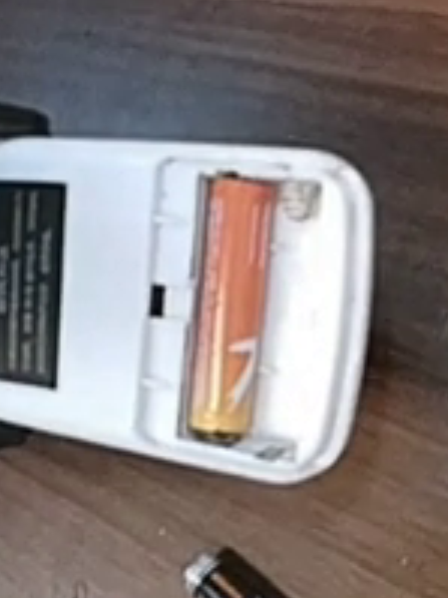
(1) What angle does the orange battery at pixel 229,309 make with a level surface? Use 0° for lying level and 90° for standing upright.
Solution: 16°.
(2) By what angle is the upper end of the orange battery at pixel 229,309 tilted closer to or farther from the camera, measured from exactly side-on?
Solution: Closer by 6°.
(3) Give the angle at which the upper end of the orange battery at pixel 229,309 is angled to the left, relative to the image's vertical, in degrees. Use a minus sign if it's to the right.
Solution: -5
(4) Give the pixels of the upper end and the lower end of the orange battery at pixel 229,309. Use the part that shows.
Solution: 239,176 and 217,441
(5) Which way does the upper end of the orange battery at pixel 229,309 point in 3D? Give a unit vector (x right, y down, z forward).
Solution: x=0.08, y=-0.99, z=-0.10
